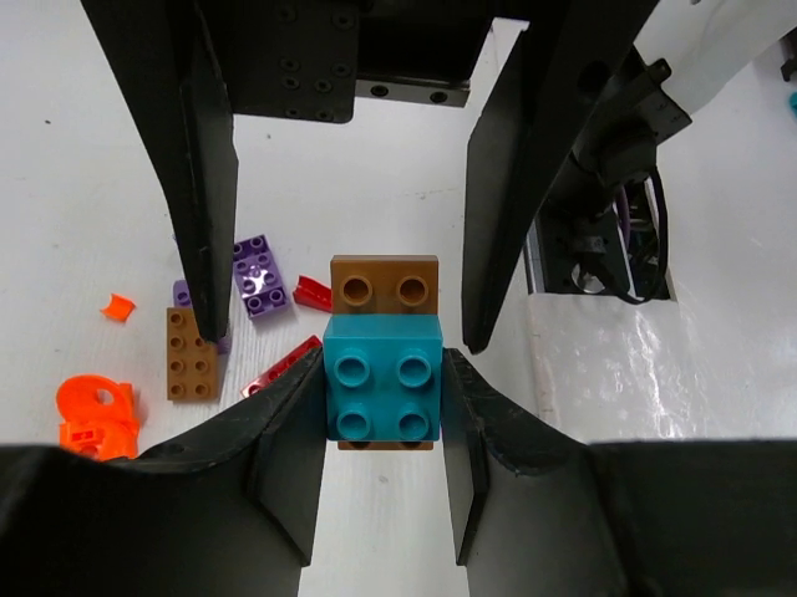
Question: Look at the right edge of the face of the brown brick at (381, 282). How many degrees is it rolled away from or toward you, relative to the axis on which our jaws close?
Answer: 0 degrees

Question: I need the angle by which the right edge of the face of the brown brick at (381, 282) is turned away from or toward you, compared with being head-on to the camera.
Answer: toward me by 2 degrees

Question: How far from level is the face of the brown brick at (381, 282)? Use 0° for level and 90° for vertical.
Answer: 34 degrees

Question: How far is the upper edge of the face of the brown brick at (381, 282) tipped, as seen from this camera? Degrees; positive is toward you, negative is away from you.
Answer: 8

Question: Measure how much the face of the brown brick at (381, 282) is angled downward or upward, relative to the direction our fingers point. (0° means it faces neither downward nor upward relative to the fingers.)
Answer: upward by 40 degrees

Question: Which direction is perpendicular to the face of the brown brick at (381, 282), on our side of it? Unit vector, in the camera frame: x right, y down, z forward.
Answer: x=-0.01, y=0.17, z=-0.99

